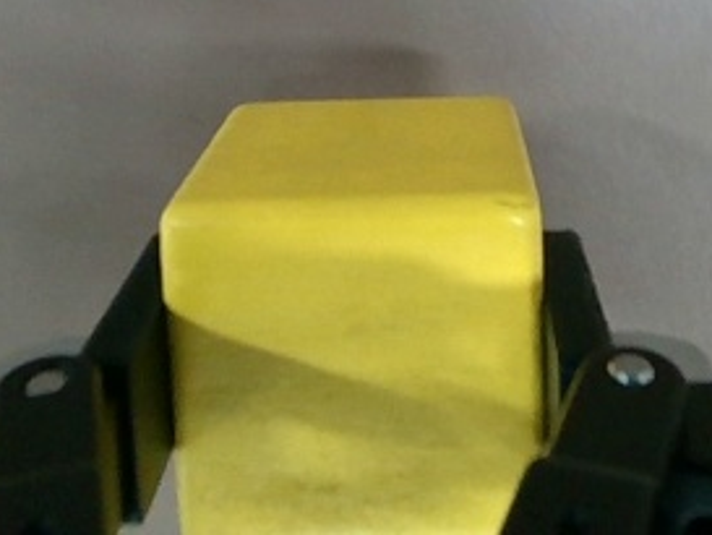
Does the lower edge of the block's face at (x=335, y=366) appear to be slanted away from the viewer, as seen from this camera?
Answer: Yes.
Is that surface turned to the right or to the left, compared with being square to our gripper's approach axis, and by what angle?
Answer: 2° to the left.
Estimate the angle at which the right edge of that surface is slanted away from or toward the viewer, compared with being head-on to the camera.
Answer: 7° toward the viewer.
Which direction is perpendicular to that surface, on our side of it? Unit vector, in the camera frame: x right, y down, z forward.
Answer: x=-0.09, y=0.37, z=-0.93
